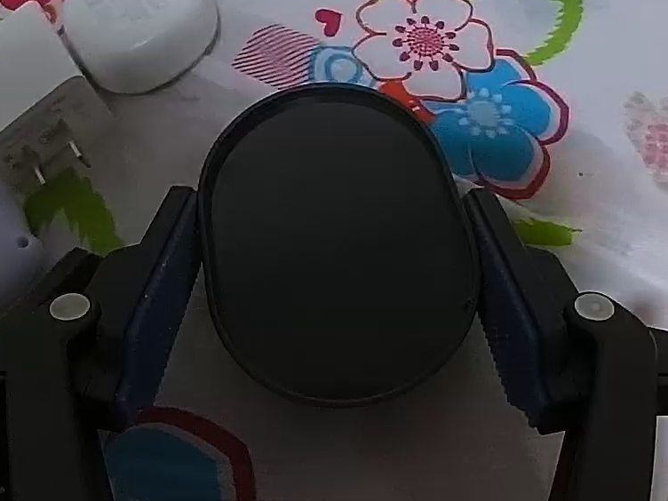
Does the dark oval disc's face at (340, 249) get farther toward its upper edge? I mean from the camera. Yes
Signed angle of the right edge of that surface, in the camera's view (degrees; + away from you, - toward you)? -4
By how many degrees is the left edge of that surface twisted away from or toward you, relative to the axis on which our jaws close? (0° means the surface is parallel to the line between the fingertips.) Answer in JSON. {"direction": "away", "degrees": 5}
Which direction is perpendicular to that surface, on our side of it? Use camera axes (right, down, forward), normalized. (-0.08, -0.34, -0.94)
